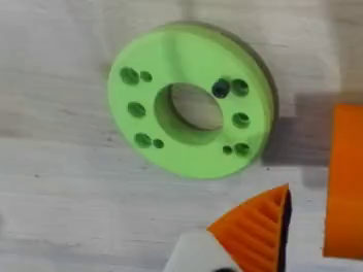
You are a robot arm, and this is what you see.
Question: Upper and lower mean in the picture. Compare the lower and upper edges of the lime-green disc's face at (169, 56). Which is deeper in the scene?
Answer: The lower edge

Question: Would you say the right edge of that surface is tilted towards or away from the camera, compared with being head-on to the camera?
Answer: Towards the camera

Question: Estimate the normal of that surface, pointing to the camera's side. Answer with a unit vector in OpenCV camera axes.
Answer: x=-0.34, y=0.47, z=-0.82

